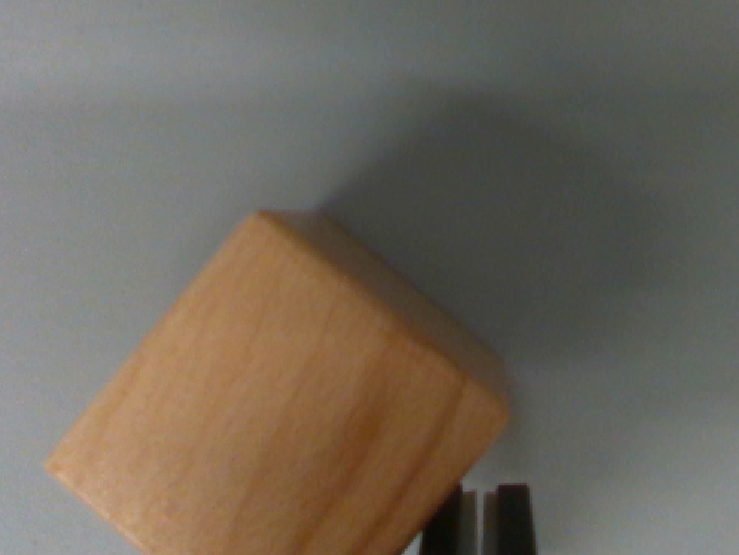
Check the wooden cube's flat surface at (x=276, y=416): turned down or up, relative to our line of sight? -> down
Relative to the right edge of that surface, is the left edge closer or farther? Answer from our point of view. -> farther
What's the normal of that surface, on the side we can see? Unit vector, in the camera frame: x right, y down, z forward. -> [-0.14, 0.11, -0.98]
